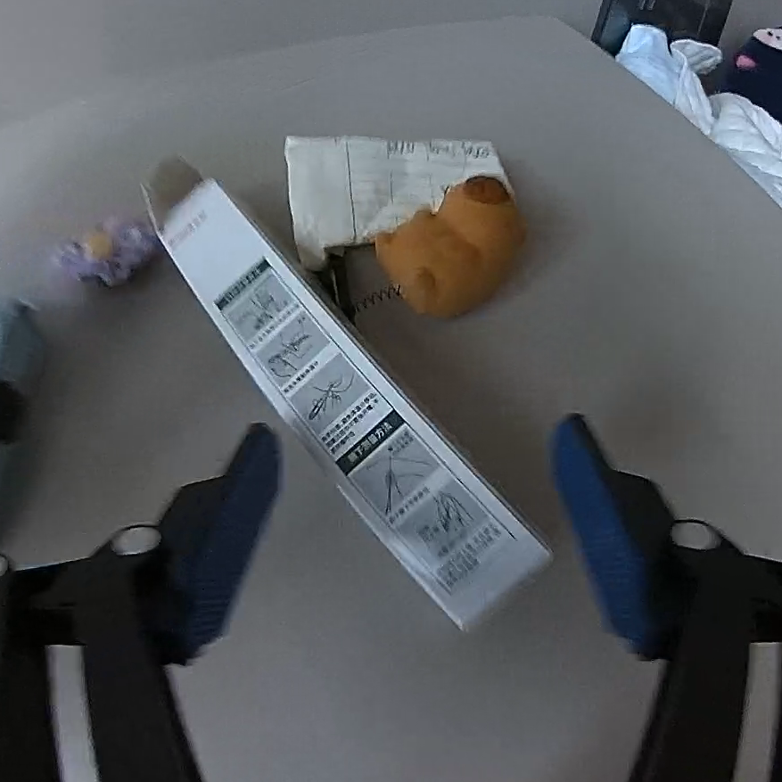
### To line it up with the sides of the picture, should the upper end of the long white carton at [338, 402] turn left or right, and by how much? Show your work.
Ends: upper [183, 195]; lower [507, 595]
Result: turn it right by 39 deg

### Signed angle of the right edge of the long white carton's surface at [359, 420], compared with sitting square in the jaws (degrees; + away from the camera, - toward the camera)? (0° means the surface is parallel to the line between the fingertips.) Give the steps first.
Normal (right, down, forward): (-0.17, -0.27, -0.95)
Line between the fingertips: (1.00, 0.01, -0.04)
Result: -8

